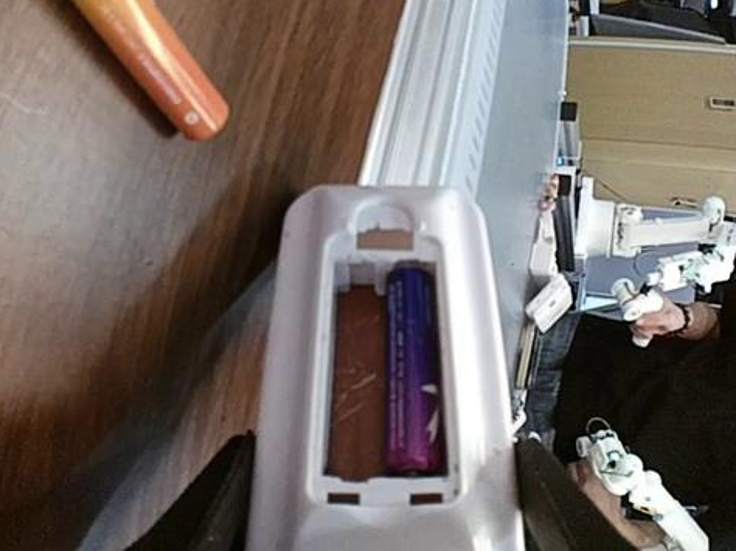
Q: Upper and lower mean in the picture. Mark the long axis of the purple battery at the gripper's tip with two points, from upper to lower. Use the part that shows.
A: column 414, row 268 and column 413, row 474
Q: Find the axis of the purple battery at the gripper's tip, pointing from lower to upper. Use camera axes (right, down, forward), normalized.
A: [0.05, -0.83, 0.55]
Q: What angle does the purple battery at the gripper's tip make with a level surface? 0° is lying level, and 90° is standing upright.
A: 18 deg
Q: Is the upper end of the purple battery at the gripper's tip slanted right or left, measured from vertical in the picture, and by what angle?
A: 0 deg
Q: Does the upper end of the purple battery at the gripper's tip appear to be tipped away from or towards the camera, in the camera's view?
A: away from the camera
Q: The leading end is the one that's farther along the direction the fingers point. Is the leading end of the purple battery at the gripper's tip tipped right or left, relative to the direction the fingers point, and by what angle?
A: right by 2 deg
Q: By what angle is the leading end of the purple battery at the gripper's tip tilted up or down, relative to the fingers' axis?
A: up by 23 deg
